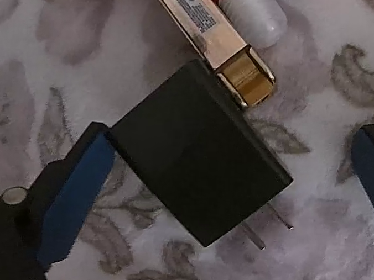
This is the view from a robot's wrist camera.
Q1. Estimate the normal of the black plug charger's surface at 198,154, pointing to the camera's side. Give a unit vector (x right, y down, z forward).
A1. x=-0.20, y=0.12, z=-0.97

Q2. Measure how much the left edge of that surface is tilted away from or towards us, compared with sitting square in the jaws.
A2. Away from us by 4 deg

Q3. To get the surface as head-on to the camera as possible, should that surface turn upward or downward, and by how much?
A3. Turn it upward by 10 deg

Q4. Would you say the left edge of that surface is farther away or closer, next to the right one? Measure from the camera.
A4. Farther away

